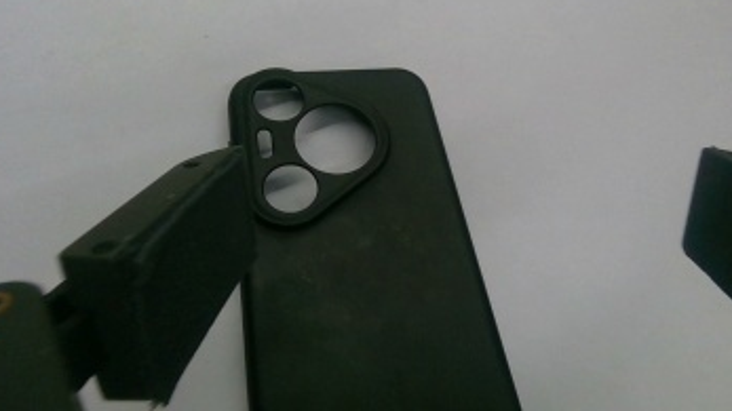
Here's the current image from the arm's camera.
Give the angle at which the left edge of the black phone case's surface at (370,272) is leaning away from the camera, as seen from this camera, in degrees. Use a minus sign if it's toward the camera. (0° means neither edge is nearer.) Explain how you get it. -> Normal (right, down, forward): [0.14, -0.37, -0.92]
Result: -9
